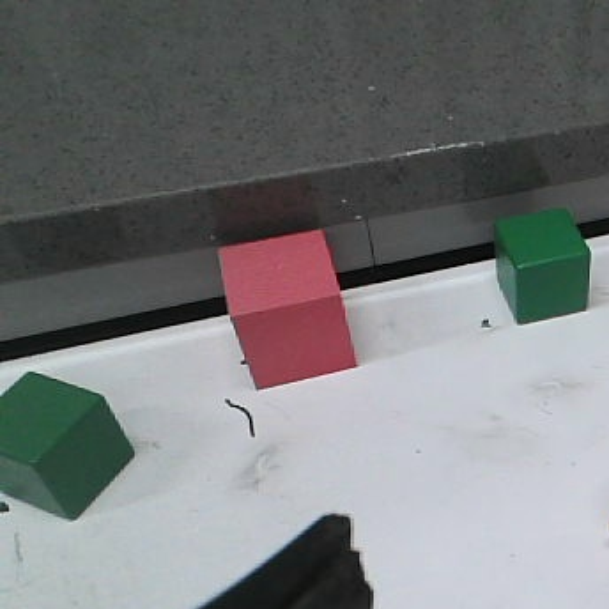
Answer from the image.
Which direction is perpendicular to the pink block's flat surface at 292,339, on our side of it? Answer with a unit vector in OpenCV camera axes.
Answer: x=0.15, y=0.66, z=-0.74
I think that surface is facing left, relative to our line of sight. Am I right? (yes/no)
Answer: No
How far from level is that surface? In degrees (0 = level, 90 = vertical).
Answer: 88 degrees
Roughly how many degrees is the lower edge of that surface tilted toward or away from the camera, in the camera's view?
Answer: 44 degrees away from the camera
